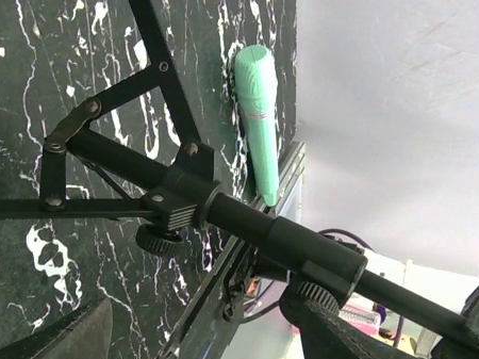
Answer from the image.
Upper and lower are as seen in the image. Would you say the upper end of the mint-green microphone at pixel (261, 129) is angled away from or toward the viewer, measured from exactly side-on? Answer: Toward.
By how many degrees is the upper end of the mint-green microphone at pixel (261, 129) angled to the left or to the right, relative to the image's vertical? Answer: Left by 7 degrees.
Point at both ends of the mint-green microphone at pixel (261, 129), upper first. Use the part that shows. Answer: (250, 46) and (270, 206)
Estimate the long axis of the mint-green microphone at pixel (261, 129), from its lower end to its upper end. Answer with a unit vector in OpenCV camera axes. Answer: x=-0.14, y=-0.66, z=-0.74
